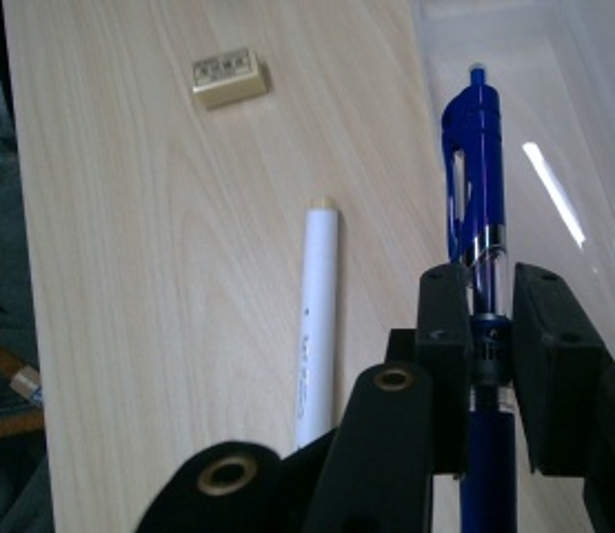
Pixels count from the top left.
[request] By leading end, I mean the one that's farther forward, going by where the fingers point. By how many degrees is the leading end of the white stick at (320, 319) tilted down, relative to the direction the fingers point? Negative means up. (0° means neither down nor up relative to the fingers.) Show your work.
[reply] Ends: upper (325, 198); lower (315, 447)
Axis, lower to upper (right, down, forward): (0.05, -0.90, 0.44)
Fingers: (0.25, -0.31, 0.92)
Result: -46
